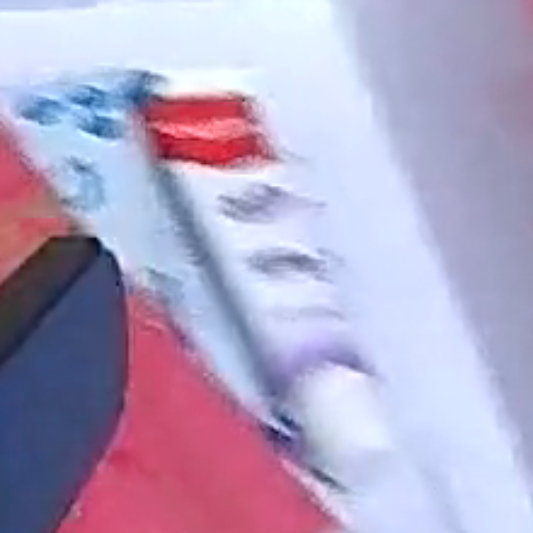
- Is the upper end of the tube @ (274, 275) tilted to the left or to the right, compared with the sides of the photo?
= Left
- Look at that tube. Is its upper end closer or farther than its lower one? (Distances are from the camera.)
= Farther
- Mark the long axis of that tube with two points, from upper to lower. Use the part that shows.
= (184, 66) and (367, 482)
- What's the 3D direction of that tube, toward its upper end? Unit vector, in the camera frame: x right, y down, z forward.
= x=-0.28, y=-0.65, z=0.71
